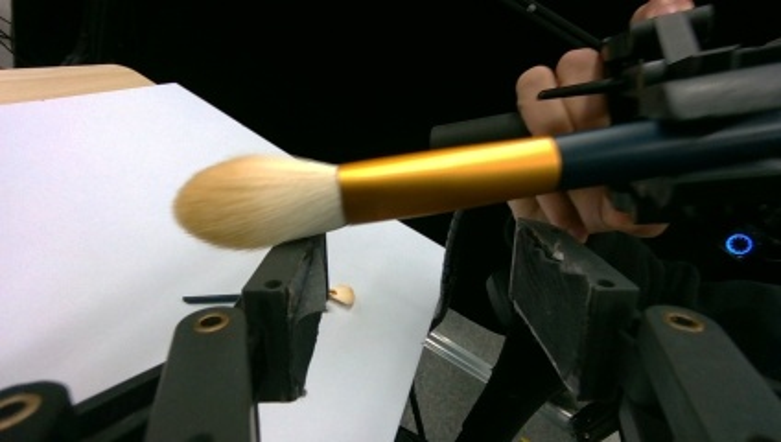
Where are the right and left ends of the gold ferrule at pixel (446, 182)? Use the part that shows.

(560, 163) and (341, 199)

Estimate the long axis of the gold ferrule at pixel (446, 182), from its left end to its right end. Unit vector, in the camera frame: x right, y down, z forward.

(0.98, -0.15, -0.10)

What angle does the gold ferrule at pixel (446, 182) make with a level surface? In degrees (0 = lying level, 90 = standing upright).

37°.

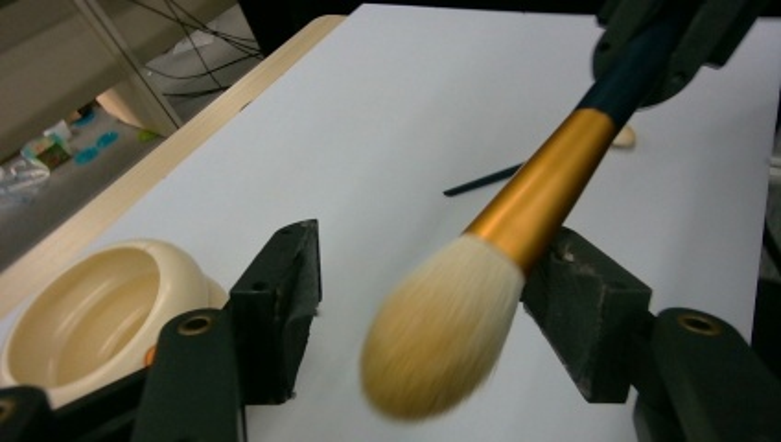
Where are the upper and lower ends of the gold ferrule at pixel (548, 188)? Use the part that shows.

(602, 113) and (498, 256)

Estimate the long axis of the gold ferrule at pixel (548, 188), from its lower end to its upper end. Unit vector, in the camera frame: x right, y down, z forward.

(0.62, -0.76, 0.21)

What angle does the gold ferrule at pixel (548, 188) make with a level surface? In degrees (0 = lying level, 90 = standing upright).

11°.

